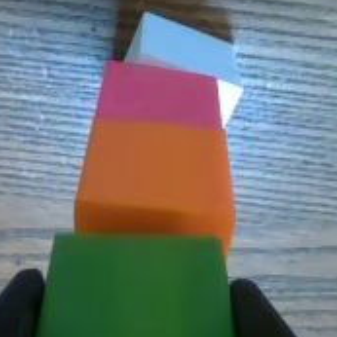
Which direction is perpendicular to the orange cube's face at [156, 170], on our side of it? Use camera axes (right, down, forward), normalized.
(0.06, -0.78, -0.62)

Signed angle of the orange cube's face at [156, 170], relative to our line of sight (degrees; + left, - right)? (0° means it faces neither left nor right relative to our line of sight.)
-5

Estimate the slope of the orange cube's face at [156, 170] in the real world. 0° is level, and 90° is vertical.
85 deg

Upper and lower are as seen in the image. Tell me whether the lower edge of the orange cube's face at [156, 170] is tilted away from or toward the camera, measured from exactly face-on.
toward

